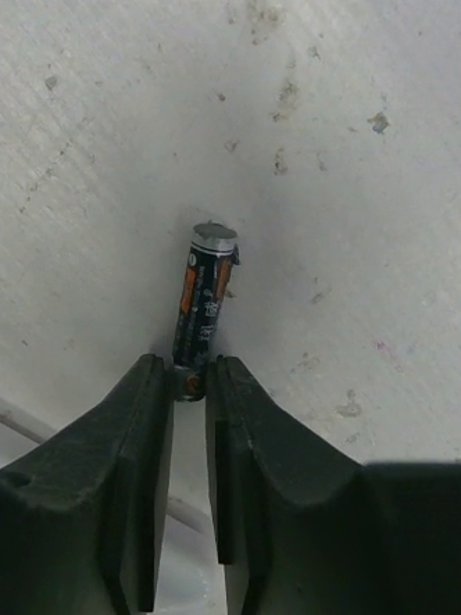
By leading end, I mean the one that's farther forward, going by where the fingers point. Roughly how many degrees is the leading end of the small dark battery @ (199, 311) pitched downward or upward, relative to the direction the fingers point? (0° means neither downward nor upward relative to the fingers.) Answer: 65° upward
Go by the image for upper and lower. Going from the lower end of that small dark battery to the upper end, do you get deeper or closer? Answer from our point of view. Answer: Closer
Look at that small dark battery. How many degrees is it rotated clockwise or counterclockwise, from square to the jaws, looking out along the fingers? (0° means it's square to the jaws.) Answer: 12° clockwise
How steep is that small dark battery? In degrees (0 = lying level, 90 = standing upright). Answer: 2°
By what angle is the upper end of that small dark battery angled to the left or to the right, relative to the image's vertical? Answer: 12° to the right
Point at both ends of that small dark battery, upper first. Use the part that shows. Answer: (218, 224) and (180, 400)
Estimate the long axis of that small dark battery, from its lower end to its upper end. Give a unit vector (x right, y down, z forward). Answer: (0.21, -0.88, -0.43)
